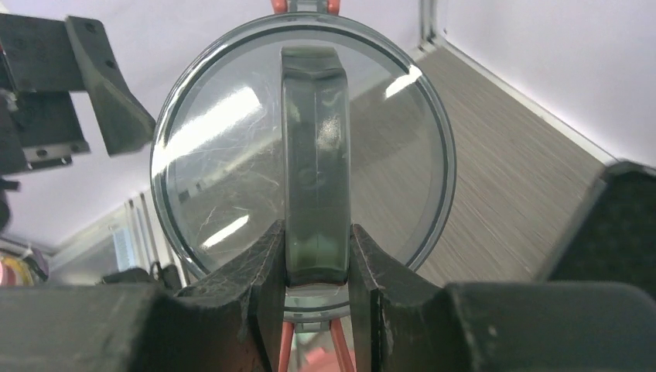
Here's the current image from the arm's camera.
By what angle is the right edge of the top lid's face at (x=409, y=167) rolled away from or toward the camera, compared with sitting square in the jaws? 3° away
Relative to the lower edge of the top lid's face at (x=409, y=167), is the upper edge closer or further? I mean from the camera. Closer
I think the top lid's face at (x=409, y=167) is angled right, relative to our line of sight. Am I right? Yes
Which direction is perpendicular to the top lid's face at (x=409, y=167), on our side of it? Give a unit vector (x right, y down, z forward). x=0.07, y=0.19, z=-0.98
